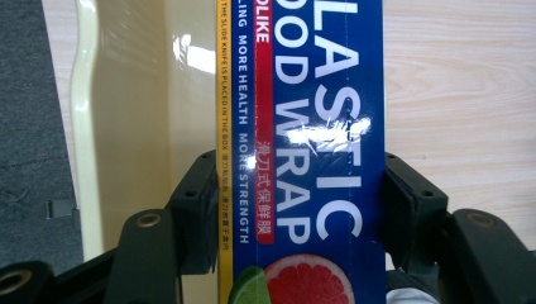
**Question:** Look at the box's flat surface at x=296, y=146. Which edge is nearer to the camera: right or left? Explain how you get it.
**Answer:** Normal (right, down, forward): x=0.08, y=-0.04, z=-1.00
Result: Left

